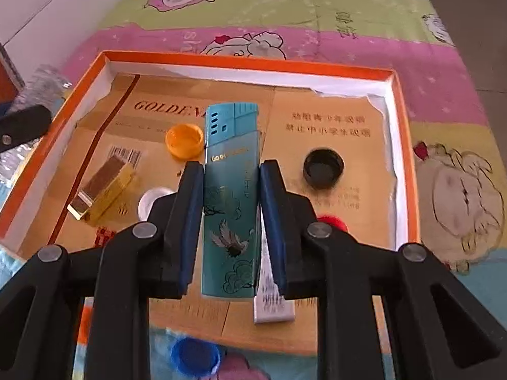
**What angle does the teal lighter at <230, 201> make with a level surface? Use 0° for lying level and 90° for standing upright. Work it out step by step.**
Ends: upper <230, 102>; lower <230, 298>
Axis, lower to upper (right, down, forward): (-0.02, -0.99, 0.13)
Up: (-0.04, -0.46, -0.89)
Result: 20°

